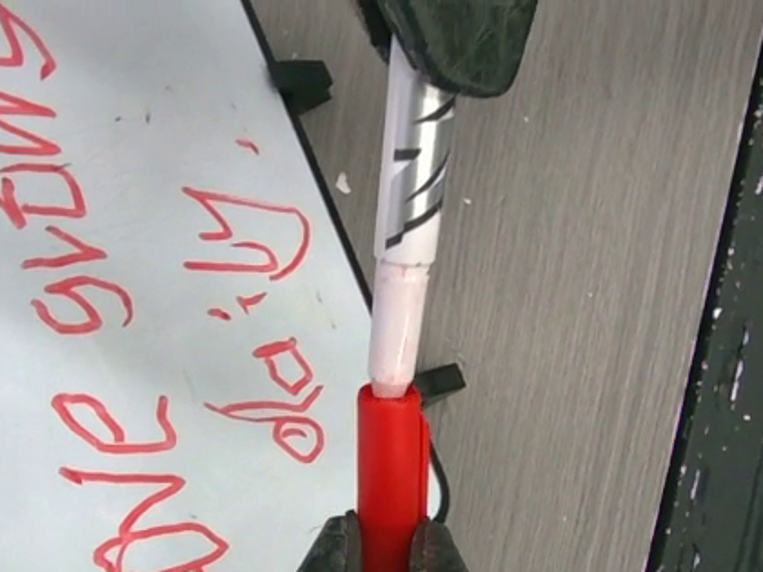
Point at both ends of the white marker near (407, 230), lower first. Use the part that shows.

(388, 397) and (428, 44)

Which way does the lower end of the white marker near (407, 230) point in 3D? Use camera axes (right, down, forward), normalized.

(-0.10, 0.94, 0.32)

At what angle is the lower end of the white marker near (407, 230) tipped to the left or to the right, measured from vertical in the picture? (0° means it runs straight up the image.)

To the left by 6°

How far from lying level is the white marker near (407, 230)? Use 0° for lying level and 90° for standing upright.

25°

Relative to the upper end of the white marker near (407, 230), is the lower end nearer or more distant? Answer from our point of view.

More distant

